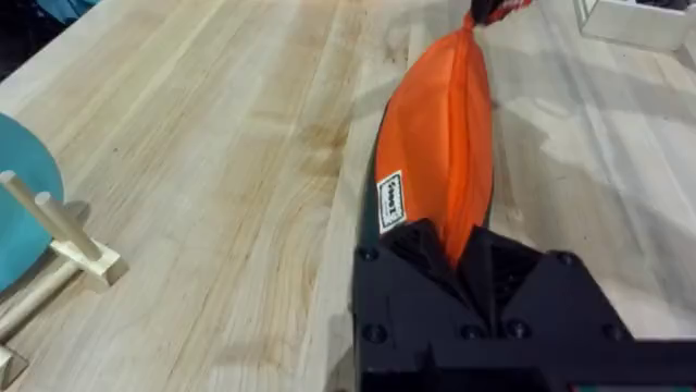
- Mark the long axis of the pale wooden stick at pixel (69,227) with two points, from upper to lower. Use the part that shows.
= (38,194) and (99,259)
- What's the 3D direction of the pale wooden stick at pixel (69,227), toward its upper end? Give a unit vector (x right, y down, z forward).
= [0.04, -0.62, -0.79]
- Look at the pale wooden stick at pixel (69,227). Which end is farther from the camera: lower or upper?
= The lower end
